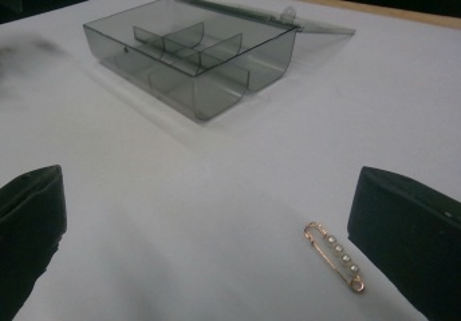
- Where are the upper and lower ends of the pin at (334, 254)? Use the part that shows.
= (307, 224) and (365, 289)
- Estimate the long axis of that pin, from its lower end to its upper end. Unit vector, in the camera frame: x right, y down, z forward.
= [-0.49, -0.62, 0.62]
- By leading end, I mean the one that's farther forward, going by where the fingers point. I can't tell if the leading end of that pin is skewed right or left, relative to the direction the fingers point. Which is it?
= left
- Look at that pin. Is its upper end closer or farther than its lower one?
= farther
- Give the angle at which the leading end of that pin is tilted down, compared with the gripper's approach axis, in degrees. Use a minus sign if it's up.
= -24
